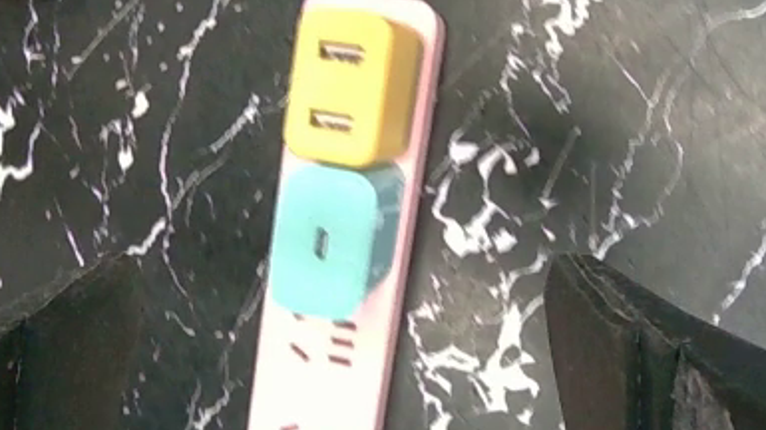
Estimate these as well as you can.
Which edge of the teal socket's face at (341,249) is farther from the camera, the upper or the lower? The lower edge
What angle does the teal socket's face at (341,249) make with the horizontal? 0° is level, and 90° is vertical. 2 degrees
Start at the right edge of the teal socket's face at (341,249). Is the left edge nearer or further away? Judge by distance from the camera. Further away
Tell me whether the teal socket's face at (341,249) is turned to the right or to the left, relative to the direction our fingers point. Left
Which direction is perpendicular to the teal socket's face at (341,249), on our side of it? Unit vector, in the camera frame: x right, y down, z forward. [-0.21, 0.16, -0.96]
